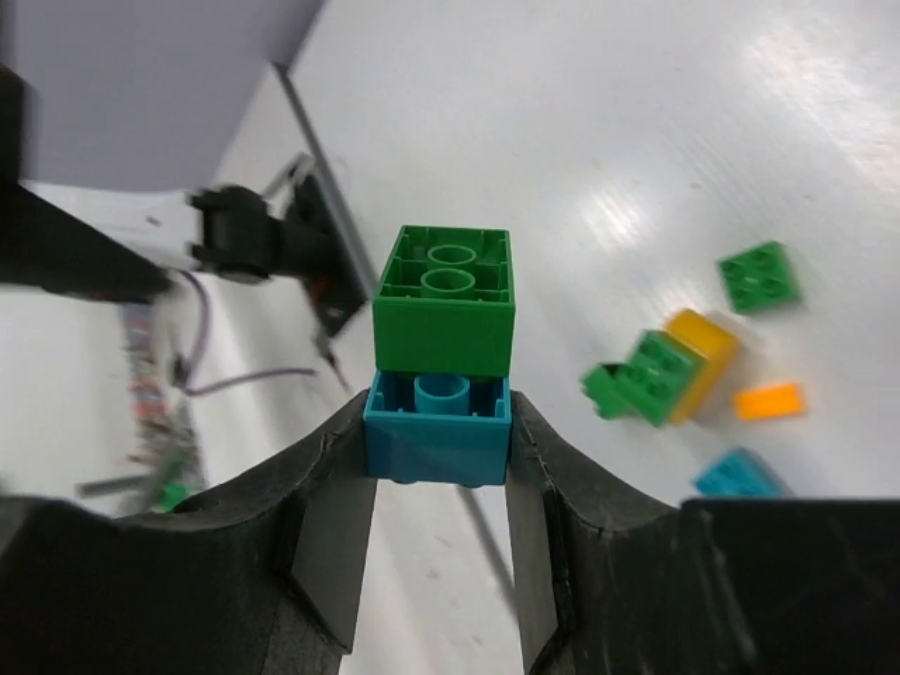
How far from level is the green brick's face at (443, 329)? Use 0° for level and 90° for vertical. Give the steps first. Normal (right, down, forward): (-0.05, 0.49, -0.87)
Up: (-0.72, -0.01, -0.70)
Result: 51°.
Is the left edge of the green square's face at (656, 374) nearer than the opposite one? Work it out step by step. Normal (right, down, forward): (-0.66, 0.03, -0.75)
Result: No.
